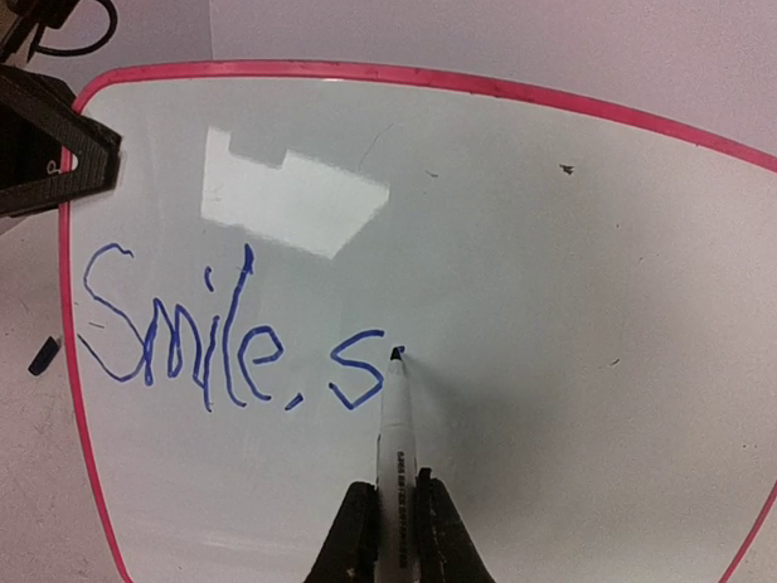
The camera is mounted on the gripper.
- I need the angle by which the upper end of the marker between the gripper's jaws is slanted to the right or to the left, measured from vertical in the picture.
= Left by 1 degree
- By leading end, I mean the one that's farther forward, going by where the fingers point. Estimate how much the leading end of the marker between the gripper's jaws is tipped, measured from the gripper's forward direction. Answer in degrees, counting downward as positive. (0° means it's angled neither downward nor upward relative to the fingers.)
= 8
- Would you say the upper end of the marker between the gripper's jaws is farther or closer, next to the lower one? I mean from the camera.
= Farther
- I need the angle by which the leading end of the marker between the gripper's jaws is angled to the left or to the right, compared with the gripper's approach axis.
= 0 degrees
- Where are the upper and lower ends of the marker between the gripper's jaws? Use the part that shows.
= (394, 348) and (397, 582)
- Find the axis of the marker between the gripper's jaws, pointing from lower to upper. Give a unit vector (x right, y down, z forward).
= (0.01, -0.33, 0.94)
